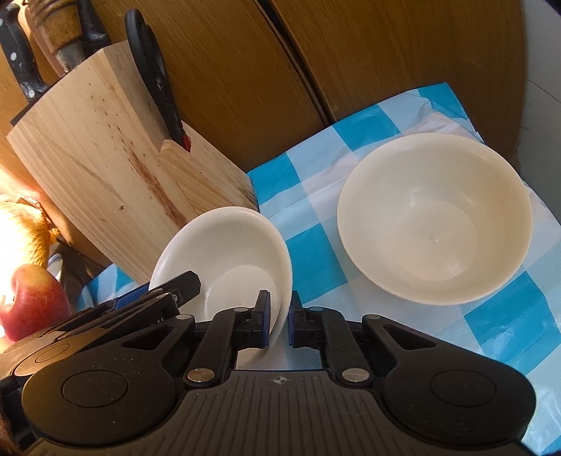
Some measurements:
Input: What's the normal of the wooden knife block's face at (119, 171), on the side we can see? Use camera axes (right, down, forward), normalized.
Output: x=0.21, y=0.70, z=-0.68
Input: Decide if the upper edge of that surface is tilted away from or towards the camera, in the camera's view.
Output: towards the camera
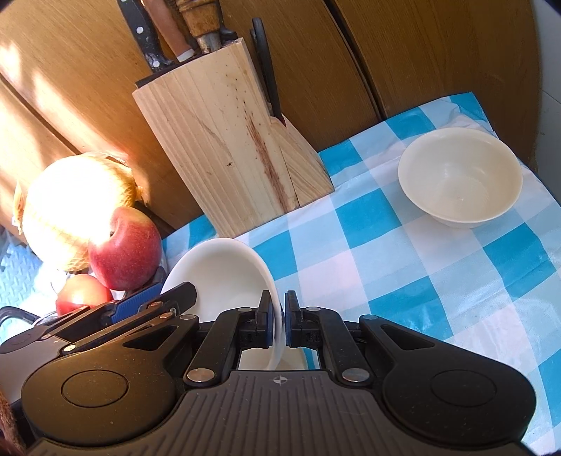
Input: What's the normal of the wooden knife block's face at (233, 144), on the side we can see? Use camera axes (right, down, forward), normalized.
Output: x=0.10, y=0.71, z=-0.69
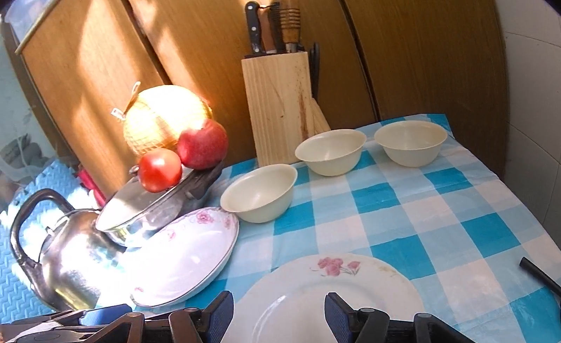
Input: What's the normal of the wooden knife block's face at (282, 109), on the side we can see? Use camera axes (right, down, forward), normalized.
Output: x=-0.05, y=0.45, z=-0.89
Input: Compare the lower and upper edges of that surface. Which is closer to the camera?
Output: the upper edge
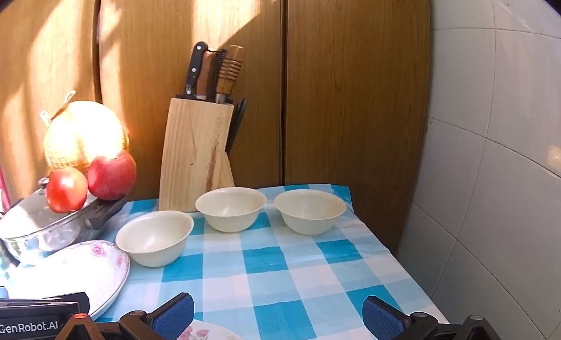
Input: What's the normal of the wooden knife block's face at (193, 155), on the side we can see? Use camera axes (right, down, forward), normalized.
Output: x=0.21, y=0.28, z=-0.94
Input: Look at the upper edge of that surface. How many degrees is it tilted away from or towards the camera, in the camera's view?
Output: 13 degrees towards the camera
